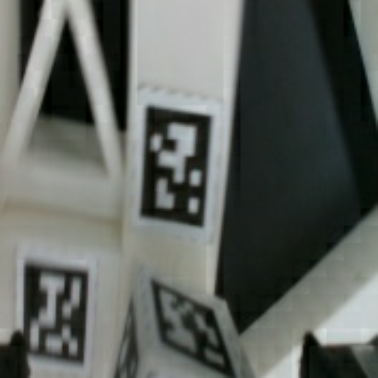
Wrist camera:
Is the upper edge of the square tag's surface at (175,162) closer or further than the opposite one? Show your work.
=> Normal (right, down, forward): [0.16, 0.29, -0.94]
Result: Closer
